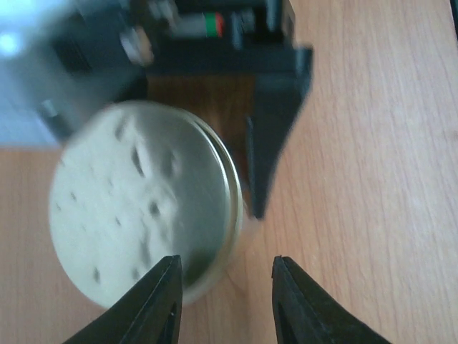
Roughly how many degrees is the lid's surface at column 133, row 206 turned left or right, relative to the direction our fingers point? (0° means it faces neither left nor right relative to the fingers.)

left by 17 degrees

